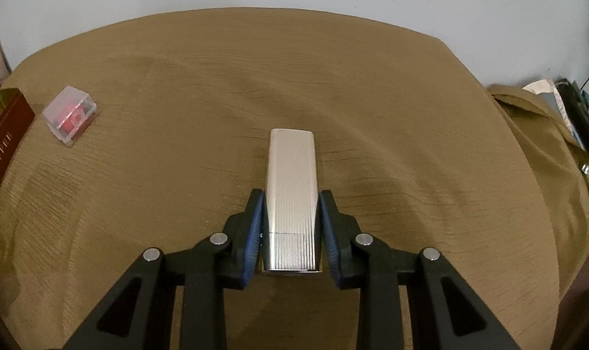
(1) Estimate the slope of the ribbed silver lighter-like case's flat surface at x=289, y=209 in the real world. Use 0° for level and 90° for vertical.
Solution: 2 degrees
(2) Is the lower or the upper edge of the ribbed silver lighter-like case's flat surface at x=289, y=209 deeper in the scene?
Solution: the upper edge
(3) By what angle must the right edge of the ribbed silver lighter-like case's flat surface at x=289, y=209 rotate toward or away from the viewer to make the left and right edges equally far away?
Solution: turn it 6 degrees toward the viewer
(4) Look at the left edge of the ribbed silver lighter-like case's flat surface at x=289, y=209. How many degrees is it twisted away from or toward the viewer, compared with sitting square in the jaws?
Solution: 5 degrees toward the viewer
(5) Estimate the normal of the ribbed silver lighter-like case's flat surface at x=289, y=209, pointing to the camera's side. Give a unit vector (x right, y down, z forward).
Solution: (0.11, -0.46, -0.88)
